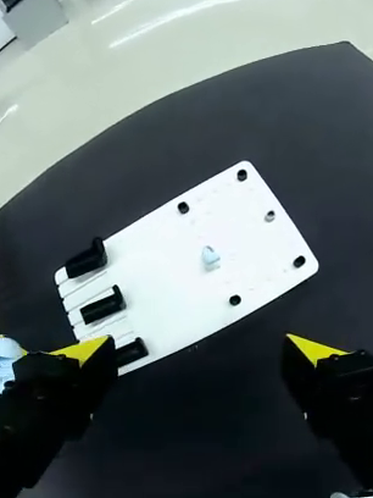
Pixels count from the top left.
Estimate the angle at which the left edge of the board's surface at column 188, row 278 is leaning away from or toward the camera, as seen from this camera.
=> Away by 12°
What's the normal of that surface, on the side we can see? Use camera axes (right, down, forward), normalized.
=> (-0.21, -0.22, -0.95)
